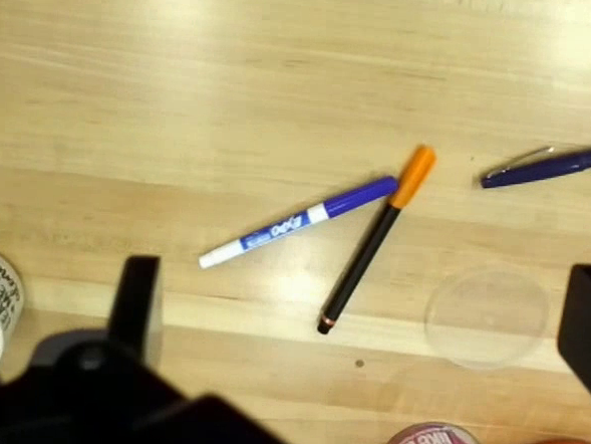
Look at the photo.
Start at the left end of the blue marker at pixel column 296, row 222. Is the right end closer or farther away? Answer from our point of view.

Closer.

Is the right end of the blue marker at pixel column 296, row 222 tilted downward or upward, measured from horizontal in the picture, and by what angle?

23° upward.

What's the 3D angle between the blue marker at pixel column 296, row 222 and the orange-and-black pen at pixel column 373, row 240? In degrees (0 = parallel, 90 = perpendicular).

38°.

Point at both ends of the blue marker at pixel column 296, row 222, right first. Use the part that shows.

column 396, row 180 and column 199, row 263

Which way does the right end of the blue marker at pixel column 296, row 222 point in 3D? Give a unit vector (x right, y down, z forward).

[0.91, -0.38, -0.17]

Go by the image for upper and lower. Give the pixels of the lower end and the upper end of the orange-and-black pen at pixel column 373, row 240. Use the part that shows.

column 317, row 331 and column 430, row 148

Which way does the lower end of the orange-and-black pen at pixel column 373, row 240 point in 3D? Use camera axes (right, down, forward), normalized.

[-0.46, 0.82, 0.34]

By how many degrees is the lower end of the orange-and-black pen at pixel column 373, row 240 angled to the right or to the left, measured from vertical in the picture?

32° to the left.

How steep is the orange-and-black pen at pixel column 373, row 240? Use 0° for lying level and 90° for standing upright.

1°.

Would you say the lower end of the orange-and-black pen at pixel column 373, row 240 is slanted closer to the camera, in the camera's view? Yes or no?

No.

